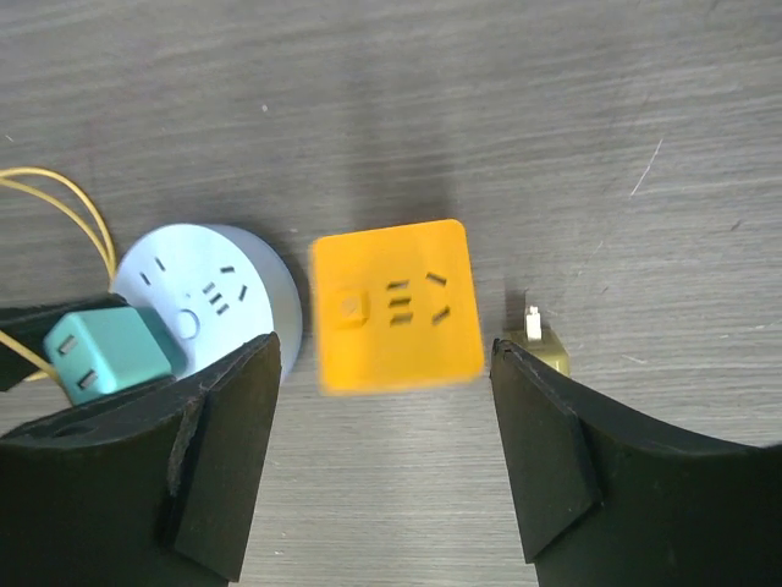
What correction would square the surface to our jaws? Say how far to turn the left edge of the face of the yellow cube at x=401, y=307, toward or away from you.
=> Turn it 11° toward me.
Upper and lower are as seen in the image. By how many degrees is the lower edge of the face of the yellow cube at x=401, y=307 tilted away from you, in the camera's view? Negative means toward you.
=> 0
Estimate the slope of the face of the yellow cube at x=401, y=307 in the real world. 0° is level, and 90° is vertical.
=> 14°.
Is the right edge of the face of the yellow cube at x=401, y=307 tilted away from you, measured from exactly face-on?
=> No.
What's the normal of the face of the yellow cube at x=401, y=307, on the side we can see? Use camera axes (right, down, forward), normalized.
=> x=-0.20, y=-0.04, z=-0.98
